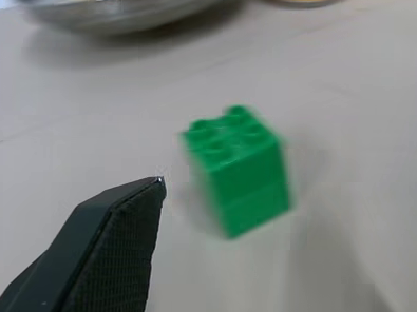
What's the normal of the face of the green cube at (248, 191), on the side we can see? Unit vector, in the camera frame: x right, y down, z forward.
x=0.31, y=0.46, z=-0.84
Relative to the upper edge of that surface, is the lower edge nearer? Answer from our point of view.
No
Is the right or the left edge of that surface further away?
Right
